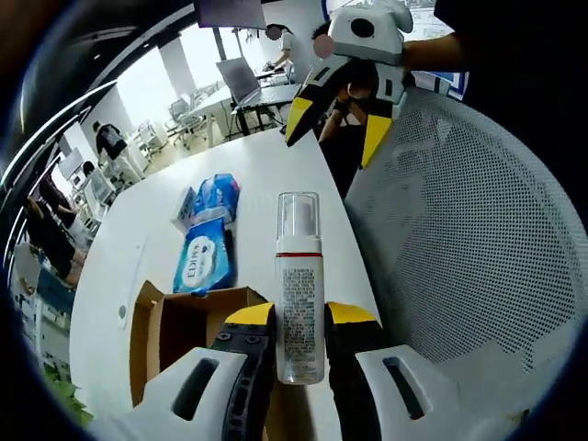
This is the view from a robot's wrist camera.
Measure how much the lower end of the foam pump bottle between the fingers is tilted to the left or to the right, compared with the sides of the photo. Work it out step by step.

Ends: lower (299,385); upper (299,191)
Result: 0°

